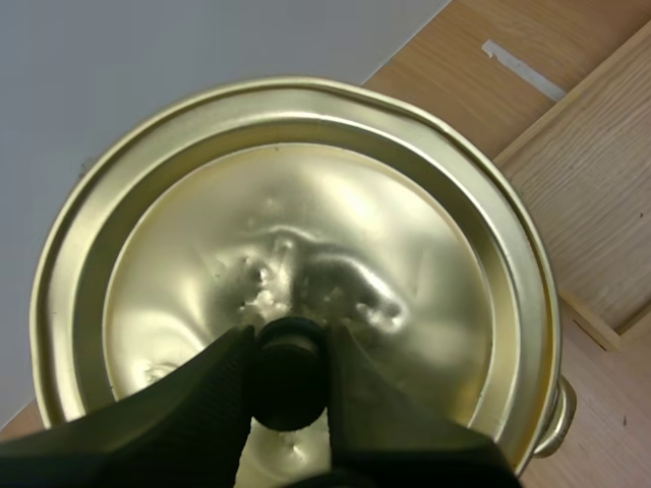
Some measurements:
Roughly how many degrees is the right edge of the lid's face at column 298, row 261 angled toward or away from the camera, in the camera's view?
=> 6° toward.
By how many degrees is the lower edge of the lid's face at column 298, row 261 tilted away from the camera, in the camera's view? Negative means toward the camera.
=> 5
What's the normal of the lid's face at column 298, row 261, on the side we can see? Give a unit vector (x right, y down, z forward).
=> [-0.03, 0.04, -1.00]
